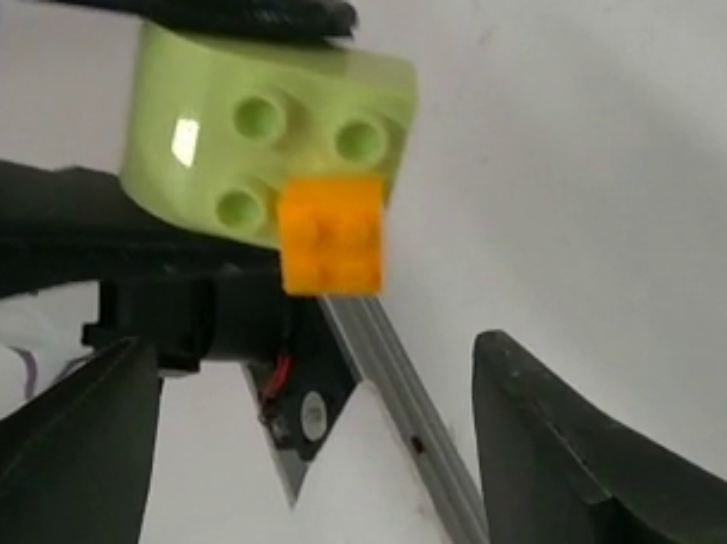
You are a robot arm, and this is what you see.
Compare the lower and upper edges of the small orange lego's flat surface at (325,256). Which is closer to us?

the upper edge

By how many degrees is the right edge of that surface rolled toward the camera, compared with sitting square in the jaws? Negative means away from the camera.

9

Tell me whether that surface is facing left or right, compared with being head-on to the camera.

left

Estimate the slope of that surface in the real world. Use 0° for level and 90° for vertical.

54 degrees

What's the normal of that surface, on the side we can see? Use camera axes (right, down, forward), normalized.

(-0.15, 0.36, -0.92)

